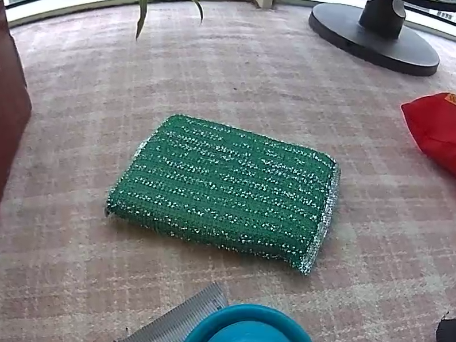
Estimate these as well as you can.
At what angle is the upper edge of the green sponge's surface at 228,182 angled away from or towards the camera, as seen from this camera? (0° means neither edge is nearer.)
Away by 42°.

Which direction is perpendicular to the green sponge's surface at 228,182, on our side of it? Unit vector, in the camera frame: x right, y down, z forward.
(0.06, -0.69, -0.72)

